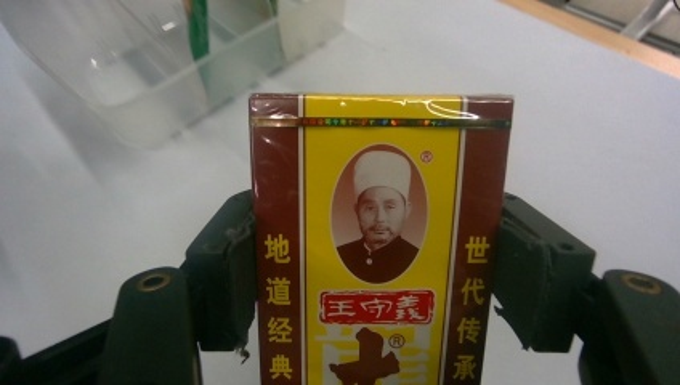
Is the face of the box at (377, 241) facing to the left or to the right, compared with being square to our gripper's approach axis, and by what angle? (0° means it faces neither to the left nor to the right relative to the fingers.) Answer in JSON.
{"direction": "none", "degrees": 0}
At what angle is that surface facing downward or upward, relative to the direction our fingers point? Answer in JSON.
{"direction": "up", "degrees": 7}
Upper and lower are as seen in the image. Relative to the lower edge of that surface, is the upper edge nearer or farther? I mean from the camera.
Nearer
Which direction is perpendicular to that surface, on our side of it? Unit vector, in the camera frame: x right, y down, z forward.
[0.00, 0.19, -0.98]
